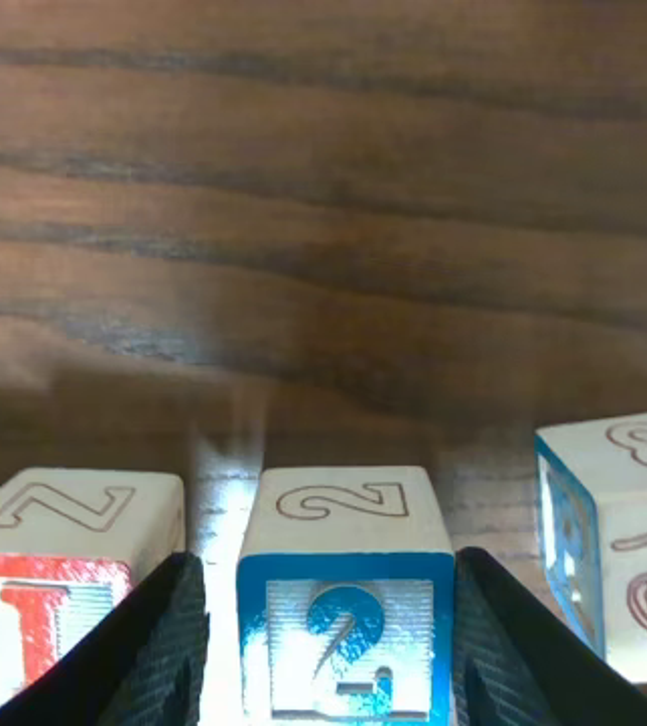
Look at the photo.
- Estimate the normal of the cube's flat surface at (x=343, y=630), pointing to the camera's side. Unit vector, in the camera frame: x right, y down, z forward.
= (-0.01, 0.11, -0.99)
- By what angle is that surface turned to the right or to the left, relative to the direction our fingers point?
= Left by 1°
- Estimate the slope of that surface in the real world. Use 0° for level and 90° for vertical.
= 7°
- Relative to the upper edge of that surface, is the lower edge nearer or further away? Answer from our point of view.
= Further away
